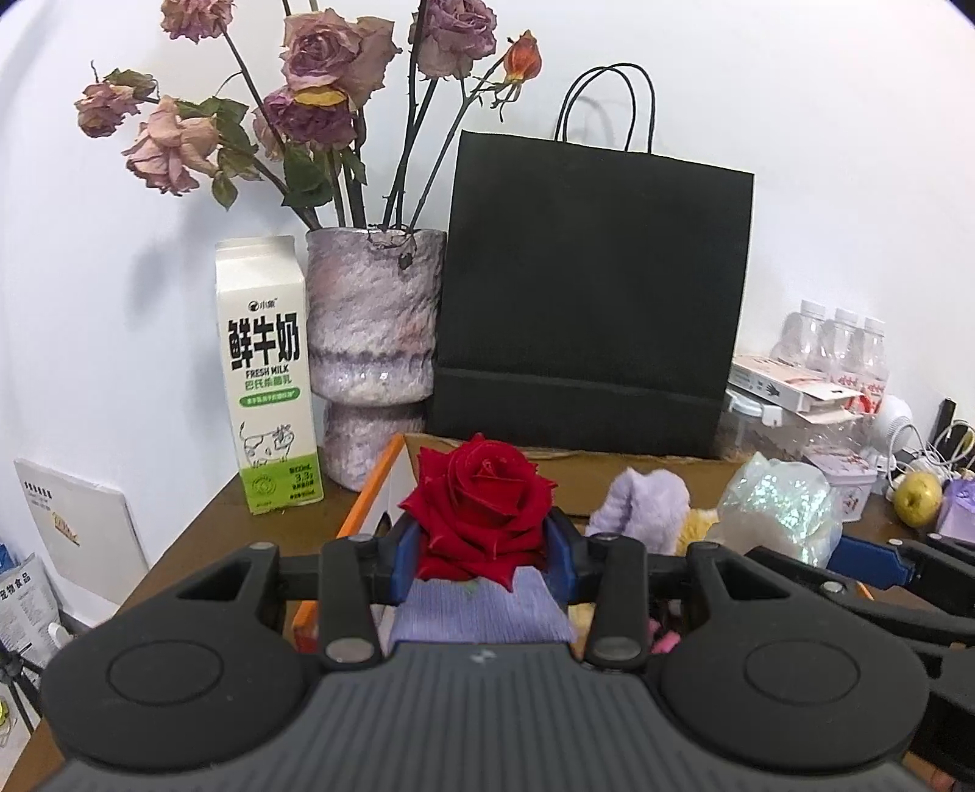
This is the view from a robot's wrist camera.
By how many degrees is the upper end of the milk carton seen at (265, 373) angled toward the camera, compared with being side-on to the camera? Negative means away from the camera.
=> 15
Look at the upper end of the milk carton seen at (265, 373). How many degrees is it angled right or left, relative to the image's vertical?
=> 6° left
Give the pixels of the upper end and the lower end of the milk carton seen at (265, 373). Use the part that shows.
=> (258, 237) and (285, 509)
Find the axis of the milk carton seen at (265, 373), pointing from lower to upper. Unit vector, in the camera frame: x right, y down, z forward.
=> (0.03, -0.95, -0.31)
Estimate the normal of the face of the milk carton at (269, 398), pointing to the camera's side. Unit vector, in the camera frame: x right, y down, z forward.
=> (0.55, 0.30, -0.78)
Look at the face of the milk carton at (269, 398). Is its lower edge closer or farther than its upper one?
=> farther
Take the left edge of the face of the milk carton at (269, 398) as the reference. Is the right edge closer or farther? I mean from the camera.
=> farther
